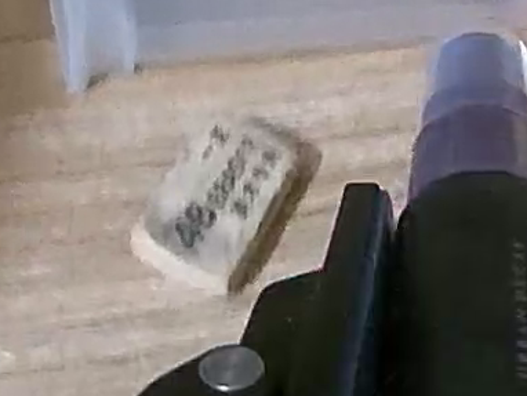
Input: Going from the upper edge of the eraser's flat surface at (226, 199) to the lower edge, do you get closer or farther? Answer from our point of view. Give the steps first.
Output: Normal (right, down, forward): (0.02, -0.53, -0.85)
Result: closer
